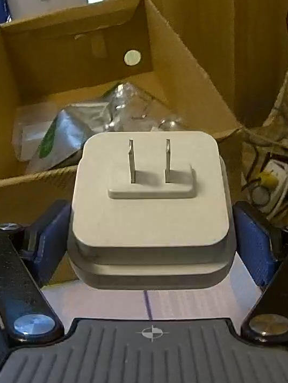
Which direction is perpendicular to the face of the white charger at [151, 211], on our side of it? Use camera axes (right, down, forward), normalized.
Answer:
x=-0.03, y=-0.62, z=-0.79
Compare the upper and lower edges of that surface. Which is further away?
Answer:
upper
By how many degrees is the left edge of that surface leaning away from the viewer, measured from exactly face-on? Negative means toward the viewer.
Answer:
1
